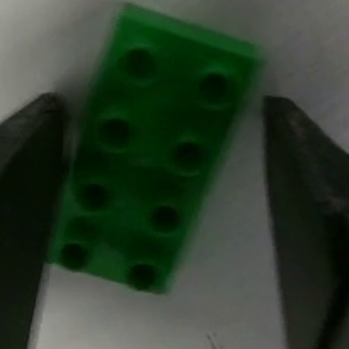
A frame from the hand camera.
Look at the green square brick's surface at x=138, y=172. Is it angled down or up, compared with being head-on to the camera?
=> Down
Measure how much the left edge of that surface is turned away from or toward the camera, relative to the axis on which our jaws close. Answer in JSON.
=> {"direction": "toward", "degrees": 1}
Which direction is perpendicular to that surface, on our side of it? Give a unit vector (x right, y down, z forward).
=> (0.00, 0.50, -0.87)
